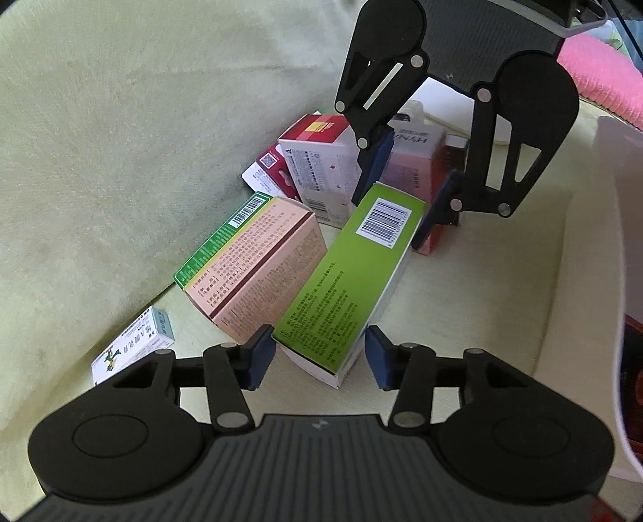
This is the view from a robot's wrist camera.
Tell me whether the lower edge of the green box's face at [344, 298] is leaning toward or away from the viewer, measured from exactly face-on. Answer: toward
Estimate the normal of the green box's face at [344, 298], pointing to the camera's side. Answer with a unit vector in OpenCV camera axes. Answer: [-0.10, -0.51, -0.86]
